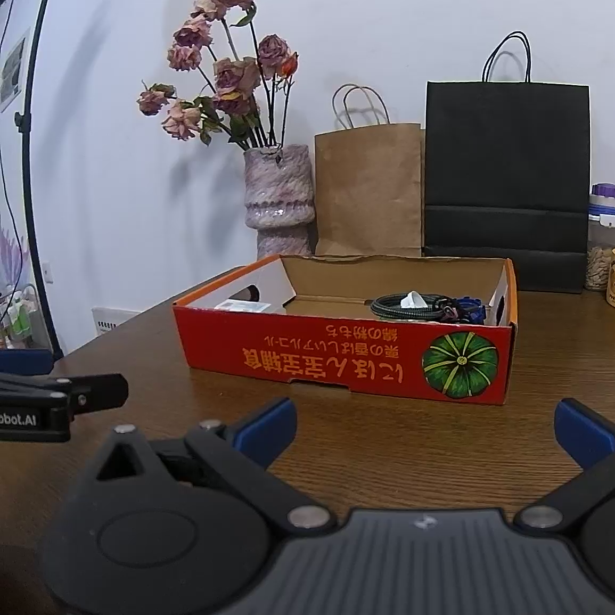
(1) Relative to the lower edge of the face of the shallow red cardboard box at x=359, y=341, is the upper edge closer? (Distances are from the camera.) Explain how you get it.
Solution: Normal (right, down, forward): x=-0.43, y=0.38, z=-0.82
Result: yes
